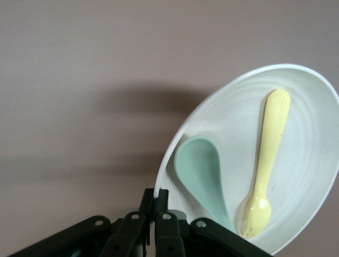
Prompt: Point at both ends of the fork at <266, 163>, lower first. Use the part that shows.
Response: <251, 240> and <280, 89>

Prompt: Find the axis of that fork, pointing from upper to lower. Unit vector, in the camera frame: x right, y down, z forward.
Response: (-0.03, 0.96, 0.28)

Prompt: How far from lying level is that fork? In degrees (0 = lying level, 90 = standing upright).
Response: 6 deg

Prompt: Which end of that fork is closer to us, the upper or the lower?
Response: Upper

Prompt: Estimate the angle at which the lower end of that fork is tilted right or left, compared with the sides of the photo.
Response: 11 deg left

